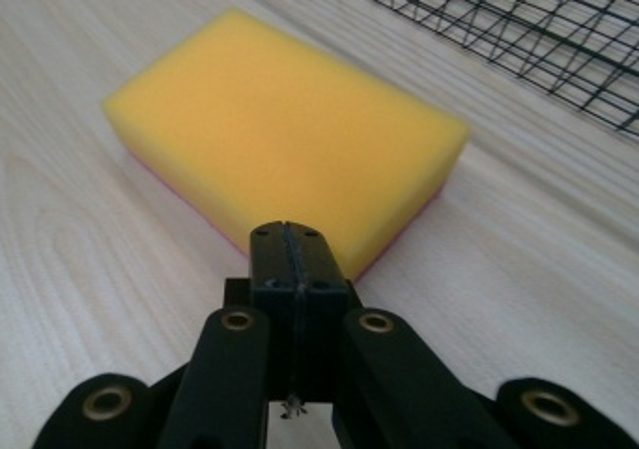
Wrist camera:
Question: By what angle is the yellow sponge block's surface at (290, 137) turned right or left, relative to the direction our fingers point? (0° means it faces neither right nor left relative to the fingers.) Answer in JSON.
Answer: {"direction": "left", "degrees": 10}

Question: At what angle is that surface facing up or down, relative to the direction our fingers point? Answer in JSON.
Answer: {"direction": "up", "degrees": 43}

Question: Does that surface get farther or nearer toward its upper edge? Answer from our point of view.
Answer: Farther

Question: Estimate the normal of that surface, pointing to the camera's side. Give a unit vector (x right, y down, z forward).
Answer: [0.05, -0.42, -0.91]

